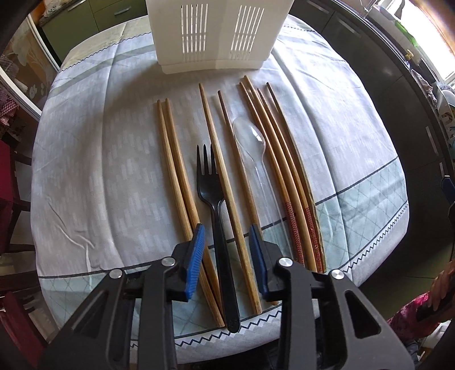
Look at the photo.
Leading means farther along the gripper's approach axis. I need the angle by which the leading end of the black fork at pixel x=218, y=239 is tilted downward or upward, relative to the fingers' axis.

upward by 59 deg

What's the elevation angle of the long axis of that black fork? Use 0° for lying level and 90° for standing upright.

5 deg

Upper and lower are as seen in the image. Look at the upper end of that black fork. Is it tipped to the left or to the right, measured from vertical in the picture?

to the left

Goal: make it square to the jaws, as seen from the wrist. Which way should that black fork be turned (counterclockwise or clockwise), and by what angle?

turn it clockwise by 12 deg

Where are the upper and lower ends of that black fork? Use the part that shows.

x=203, y=144 and x=237, y=332

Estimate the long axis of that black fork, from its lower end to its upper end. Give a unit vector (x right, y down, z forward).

[-0.18, -0.95, 0.27]

